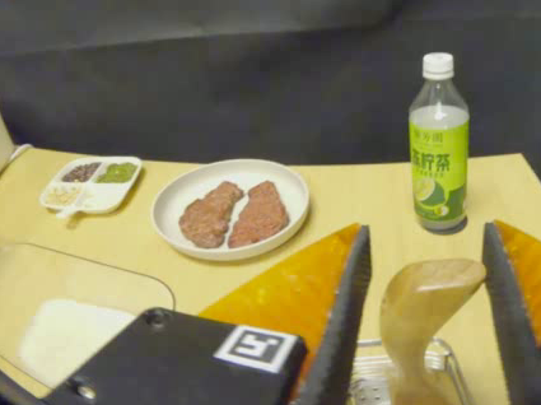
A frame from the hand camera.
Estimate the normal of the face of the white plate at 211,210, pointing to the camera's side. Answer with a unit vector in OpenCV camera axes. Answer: (-0.22, -0.77, -0.60)
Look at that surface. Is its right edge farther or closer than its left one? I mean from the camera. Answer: closer
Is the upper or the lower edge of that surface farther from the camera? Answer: upper
